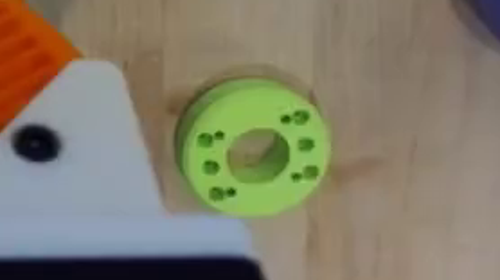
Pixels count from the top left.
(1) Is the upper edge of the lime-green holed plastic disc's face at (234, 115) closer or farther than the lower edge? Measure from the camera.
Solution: Closer.
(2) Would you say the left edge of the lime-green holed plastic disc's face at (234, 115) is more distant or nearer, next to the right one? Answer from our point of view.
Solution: Nearer.
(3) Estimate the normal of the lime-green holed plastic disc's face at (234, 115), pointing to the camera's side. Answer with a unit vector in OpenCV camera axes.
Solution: (0.36, 0.46, -0.81)
